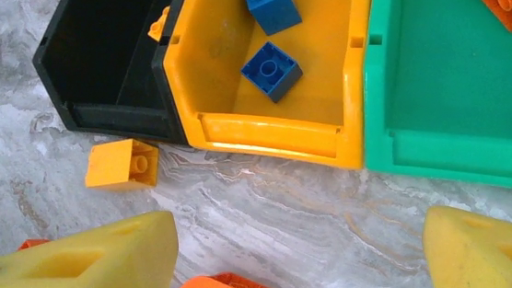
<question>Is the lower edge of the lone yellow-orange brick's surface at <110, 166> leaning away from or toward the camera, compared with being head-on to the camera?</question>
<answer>toward</answer>
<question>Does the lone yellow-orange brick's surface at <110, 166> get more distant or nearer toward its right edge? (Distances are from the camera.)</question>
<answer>nearer</answer>
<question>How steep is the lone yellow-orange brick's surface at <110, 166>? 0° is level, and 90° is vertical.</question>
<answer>0 deg</answer>
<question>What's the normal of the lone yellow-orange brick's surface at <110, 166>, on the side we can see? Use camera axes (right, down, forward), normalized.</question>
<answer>x=-0.41, y=-0.24, z=-0.88</answer>
